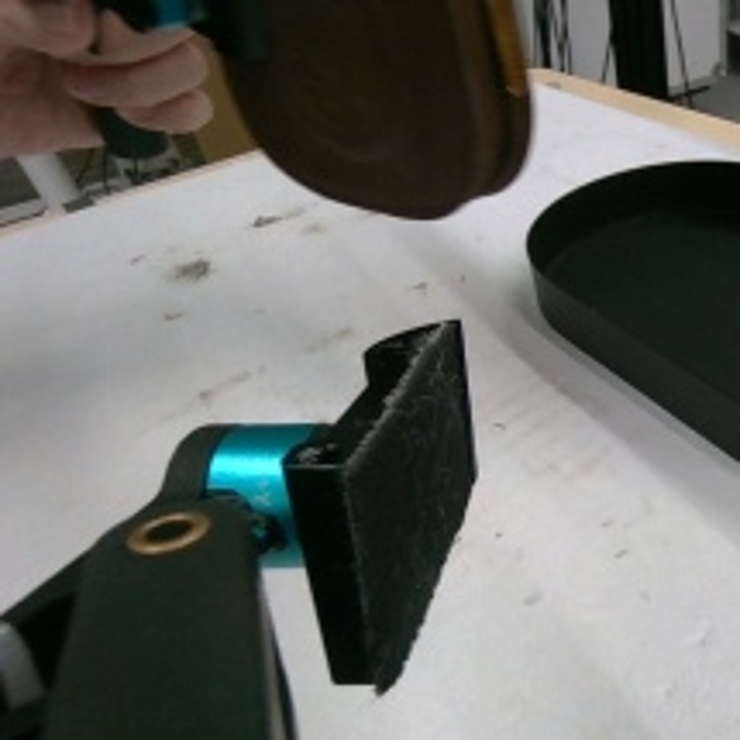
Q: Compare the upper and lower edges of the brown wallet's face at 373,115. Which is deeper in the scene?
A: Lower.
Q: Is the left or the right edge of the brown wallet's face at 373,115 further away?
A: Left.
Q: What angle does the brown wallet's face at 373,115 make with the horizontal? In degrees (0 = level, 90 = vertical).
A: 90 deg.
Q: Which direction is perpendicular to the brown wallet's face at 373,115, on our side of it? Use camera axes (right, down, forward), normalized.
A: (-0.65, 0.57, -0.50)
